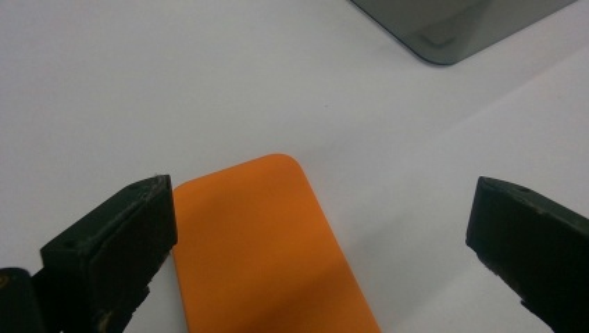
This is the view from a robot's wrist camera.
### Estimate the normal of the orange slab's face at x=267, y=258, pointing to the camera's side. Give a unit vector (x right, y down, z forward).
[0.02, -0.49, -0.87]

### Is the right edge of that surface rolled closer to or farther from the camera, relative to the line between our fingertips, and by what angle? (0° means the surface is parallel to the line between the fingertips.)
1 degree farther from the camera

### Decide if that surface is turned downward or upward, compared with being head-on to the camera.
upward

